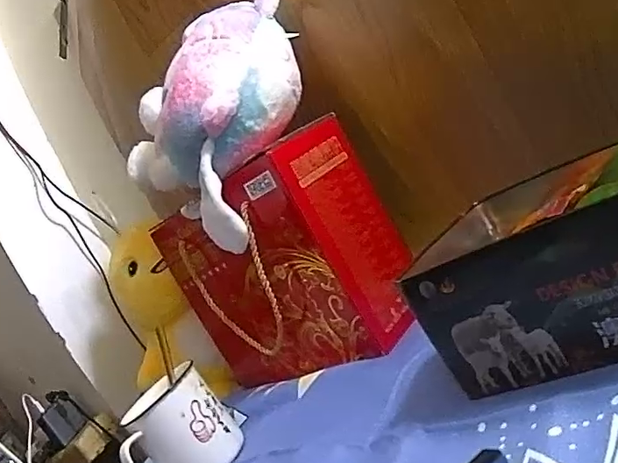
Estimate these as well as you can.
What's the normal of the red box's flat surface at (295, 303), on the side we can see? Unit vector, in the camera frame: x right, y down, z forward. (-0.55, 0.39, -0.74)
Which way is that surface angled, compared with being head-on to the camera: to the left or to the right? Left
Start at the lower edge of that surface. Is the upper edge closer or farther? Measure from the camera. Closer
